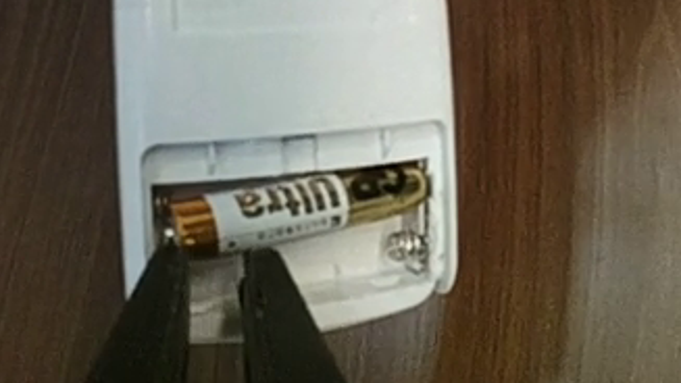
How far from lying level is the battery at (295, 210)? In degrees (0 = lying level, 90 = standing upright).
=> 40°
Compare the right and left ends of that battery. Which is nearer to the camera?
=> Left
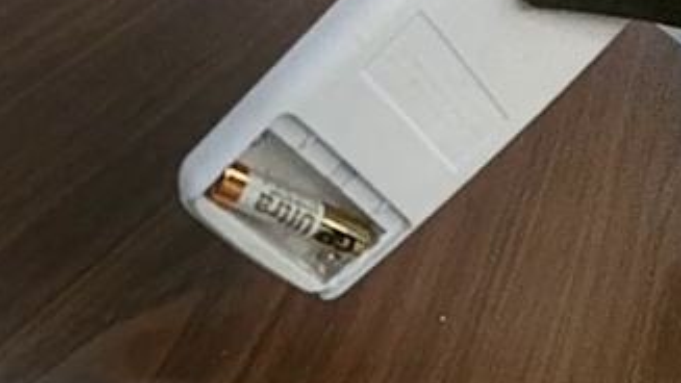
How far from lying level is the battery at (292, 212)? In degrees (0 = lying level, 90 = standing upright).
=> 20°
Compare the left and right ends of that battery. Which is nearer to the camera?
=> Left
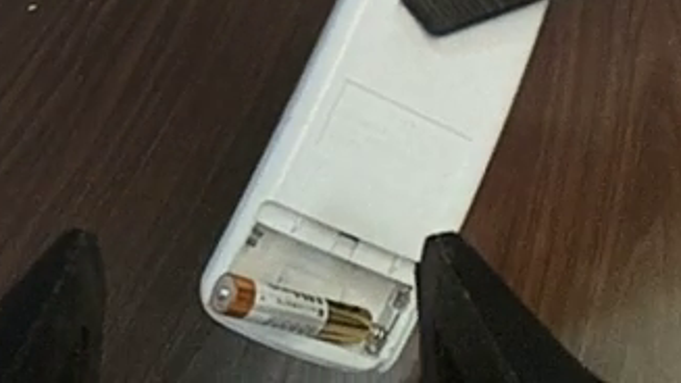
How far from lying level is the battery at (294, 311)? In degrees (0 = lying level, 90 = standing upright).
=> 40°
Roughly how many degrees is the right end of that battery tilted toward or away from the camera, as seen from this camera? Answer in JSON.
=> {"direction": "away", "degrees": 25}
